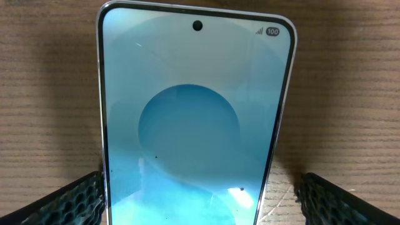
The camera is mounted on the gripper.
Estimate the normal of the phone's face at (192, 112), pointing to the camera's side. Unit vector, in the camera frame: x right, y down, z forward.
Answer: x=0.02, y=0.28, z=-0.96
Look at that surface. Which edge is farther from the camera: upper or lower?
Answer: Lower
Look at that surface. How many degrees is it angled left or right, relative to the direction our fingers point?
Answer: Right by 2 deg
